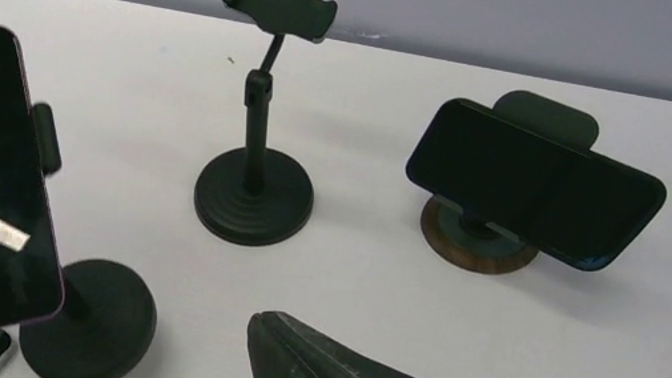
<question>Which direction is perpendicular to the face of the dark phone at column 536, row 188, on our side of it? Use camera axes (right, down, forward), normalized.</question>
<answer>[-0.45, 0.19, -0.87]</answer>
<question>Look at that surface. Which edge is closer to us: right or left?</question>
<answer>Right.</answer>
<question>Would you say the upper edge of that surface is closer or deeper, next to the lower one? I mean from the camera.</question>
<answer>Closer.</answer>
